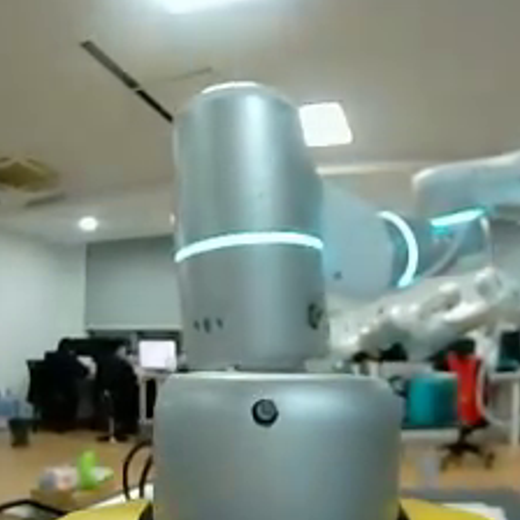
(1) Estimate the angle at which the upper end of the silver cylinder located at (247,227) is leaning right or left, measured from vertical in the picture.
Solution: 3° left
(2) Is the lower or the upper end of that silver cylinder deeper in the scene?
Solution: upper
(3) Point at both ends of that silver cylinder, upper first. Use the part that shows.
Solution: (240,83) and (256,370)
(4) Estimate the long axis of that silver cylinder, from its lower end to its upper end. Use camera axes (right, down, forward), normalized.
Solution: [-0.06, -0.98, 0.17]
